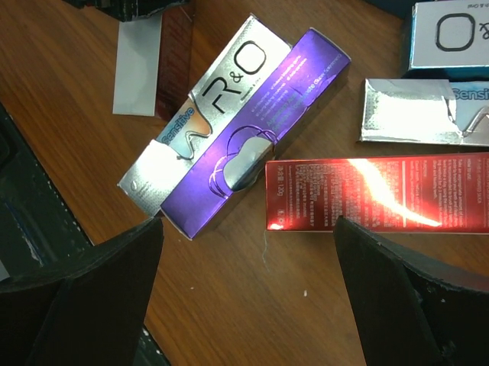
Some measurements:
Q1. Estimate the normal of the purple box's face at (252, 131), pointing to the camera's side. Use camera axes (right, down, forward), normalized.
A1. (-0.26, 0.00, -0.96)

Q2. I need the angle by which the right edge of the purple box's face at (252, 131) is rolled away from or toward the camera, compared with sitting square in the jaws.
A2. toward by 14°

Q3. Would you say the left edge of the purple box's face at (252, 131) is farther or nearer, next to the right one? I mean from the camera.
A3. farther

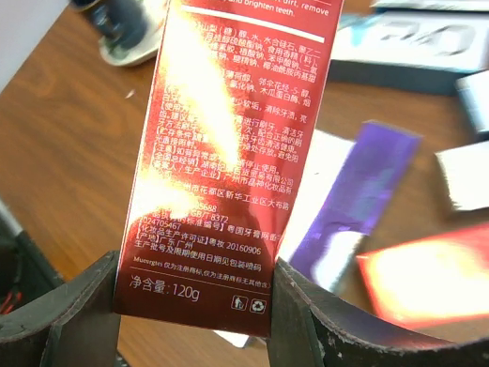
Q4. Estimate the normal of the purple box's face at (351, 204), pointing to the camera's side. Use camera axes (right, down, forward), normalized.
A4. (-0.31, -0.34, -0.89)

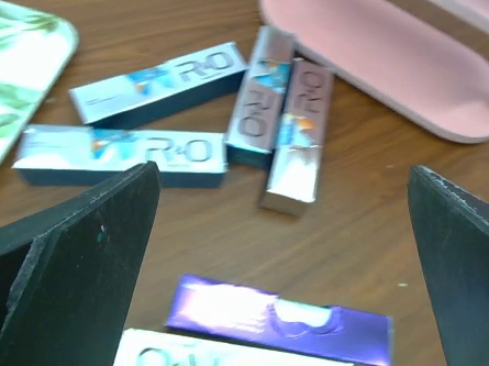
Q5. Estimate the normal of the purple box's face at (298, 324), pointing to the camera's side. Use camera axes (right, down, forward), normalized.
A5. (0.10, -0.38, -0.92)

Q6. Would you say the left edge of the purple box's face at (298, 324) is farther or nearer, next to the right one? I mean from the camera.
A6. nearer

